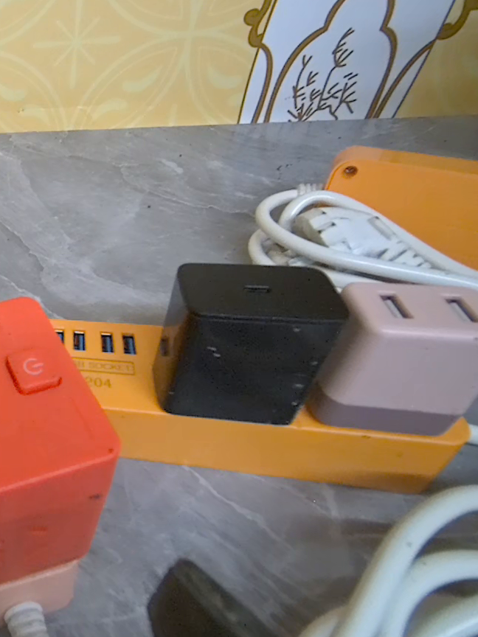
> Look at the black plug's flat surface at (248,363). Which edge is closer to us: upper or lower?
upper
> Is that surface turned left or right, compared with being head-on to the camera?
right
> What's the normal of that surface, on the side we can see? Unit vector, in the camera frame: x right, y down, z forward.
x=0.22, y=0.65, z=-0.73
